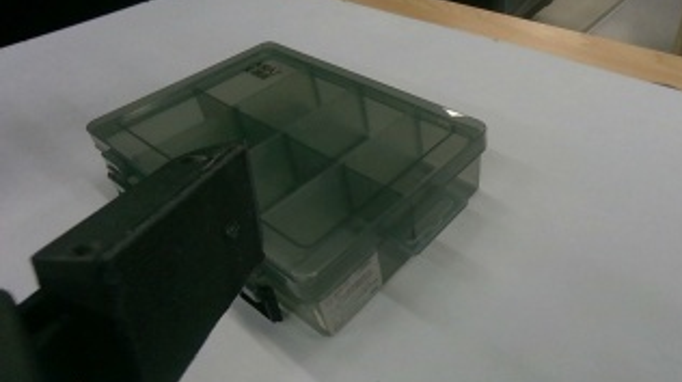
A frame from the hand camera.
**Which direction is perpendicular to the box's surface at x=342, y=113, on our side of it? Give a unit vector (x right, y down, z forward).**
[-0.17, -0.74, -0.65]

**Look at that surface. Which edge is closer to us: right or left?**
Right.

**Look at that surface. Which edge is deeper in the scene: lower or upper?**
Upper.

